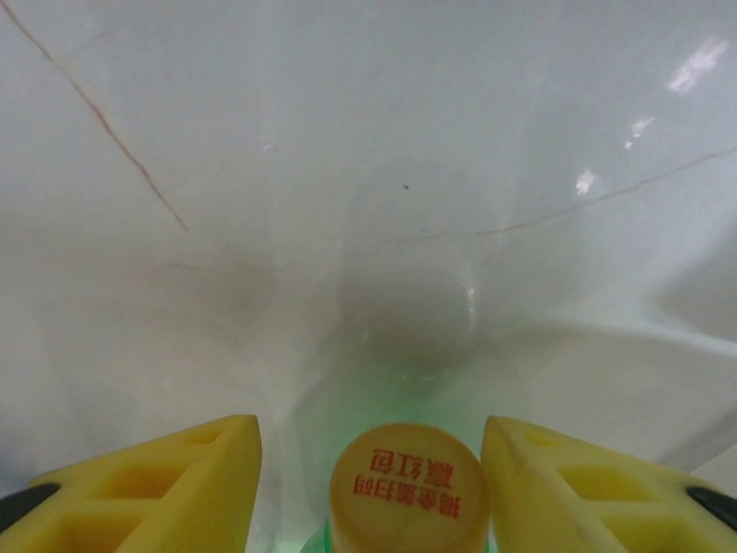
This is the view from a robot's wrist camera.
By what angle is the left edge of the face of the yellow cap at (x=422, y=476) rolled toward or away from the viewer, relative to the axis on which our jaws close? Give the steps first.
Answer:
Normal (right, down, forward): [-0.06, -0.67, -0.74]
Line between the fingertips: [1.00, 0.01, 0.00]
Result: away from the viewer by 3°
